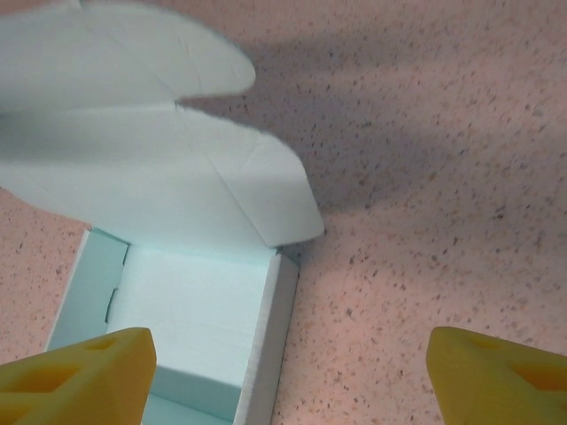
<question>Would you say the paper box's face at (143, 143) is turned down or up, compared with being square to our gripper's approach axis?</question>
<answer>down</answer>
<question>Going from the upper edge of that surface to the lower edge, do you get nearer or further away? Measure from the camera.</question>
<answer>further away</answer>
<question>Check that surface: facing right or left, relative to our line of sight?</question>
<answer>left</answer>
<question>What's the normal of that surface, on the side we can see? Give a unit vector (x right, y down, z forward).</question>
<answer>[-0.23, 0.87, -0.44]</answer>
